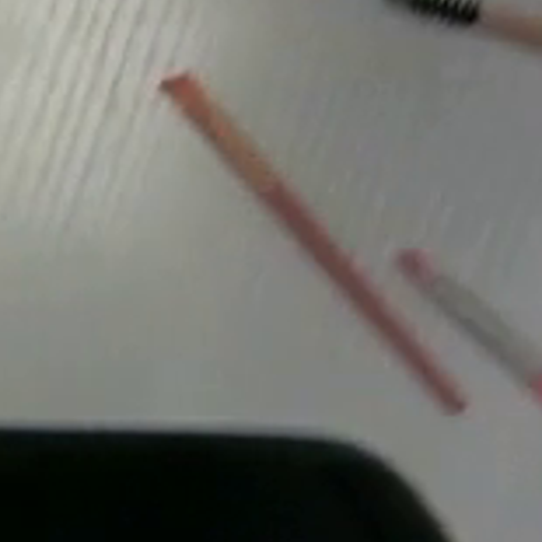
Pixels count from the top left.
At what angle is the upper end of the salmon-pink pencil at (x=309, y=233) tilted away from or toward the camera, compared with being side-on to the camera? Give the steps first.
Ends: upper (x=172, y=74); lower (x=461, y=410)
Axis, lower to upper (right, down, forward): [-0.61, -0.78, -0.11]
Result: toward by 6 deg

